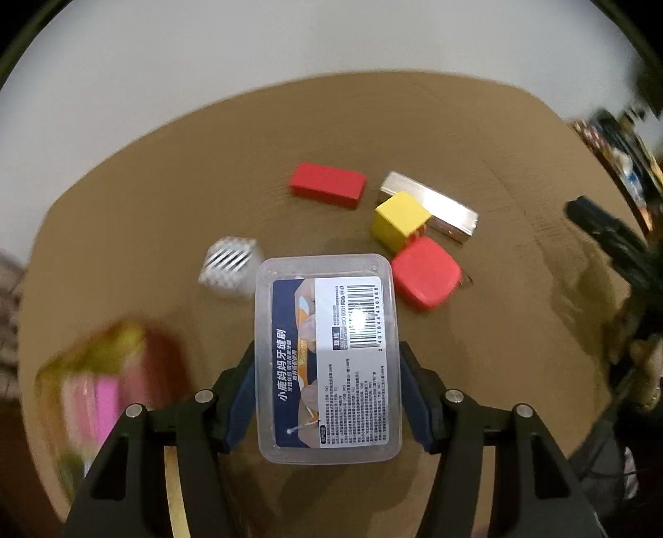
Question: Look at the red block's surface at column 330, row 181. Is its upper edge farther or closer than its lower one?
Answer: farther

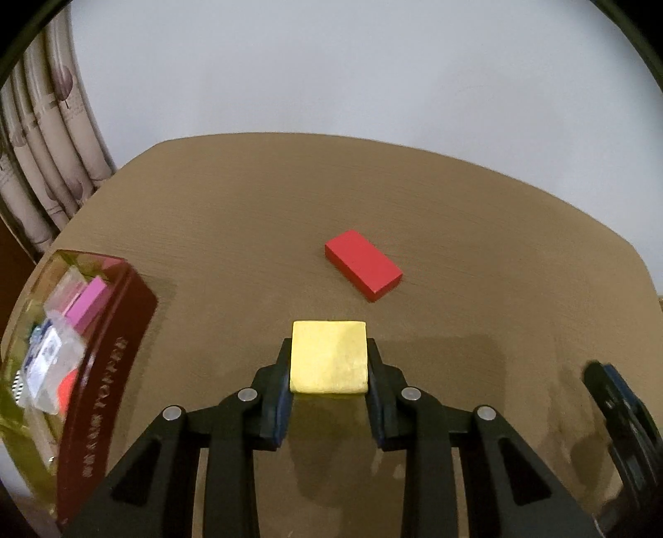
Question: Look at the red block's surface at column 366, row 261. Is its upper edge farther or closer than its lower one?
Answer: farther

